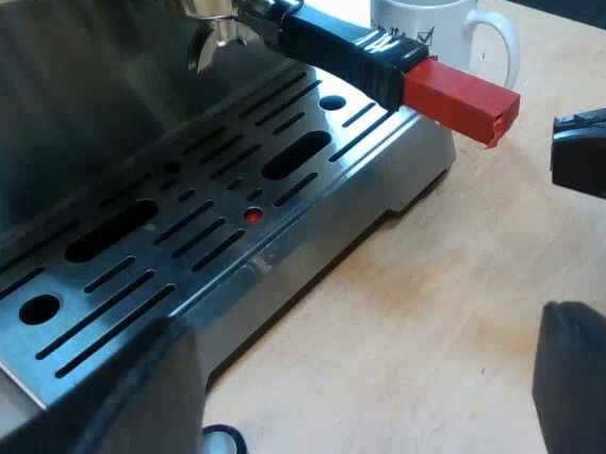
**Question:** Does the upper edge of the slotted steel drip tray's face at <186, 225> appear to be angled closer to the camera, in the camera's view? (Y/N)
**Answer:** N

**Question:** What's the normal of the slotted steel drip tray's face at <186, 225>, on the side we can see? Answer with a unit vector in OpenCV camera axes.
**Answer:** (-0.06, -0.70, -0.71)

